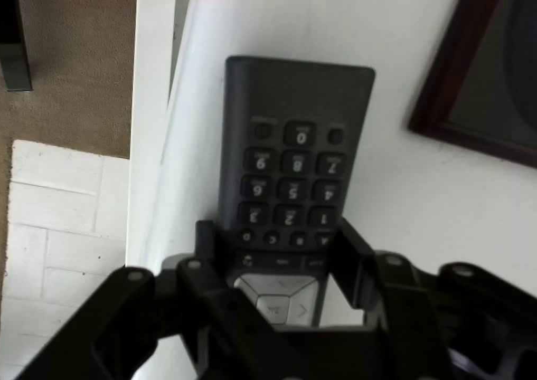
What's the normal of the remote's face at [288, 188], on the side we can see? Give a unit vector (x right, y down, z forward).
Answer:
(0.19, 0.28, -0.94)
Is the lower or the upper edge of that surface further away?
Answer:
Lower
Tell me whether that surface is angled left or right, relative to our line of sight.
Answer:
Right
